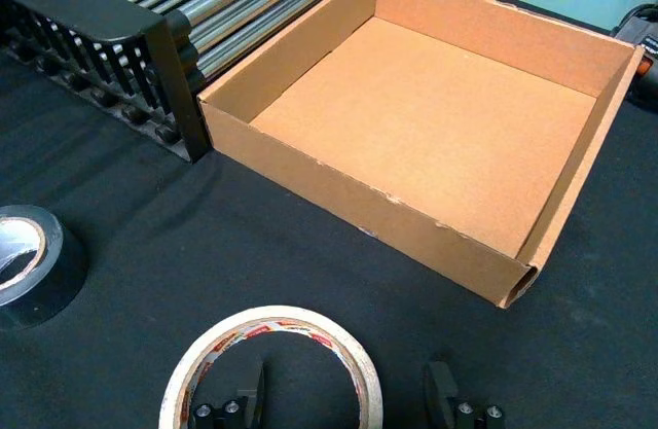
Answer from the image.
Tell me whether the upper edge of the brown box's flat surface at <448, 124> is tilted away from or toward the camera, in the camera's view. Away from the camera
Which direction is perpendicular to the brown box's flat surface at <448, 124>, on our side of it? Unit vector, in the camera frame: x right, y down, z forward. [-0.01, -0.60, -0.80]
